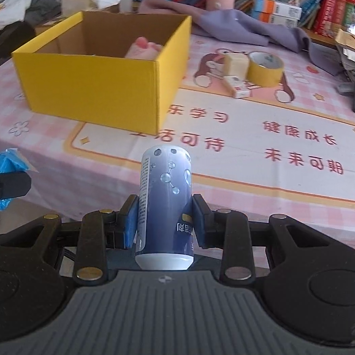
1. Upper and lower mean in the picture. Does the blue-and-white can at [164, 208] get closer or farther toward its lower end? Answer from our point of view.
Closer.
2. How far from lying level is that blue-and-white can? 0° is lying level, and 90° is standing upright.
7 deg.
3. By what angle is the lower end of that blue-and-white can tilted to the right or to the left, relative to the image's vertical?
Left by 3 deg.
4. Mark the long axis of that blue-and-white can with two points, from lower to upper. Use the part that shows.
[161, 271] and [167, 144]
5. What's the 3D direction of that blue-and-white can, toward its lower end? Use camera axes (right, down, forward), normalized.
[-0.02, 0.87, -0.50]
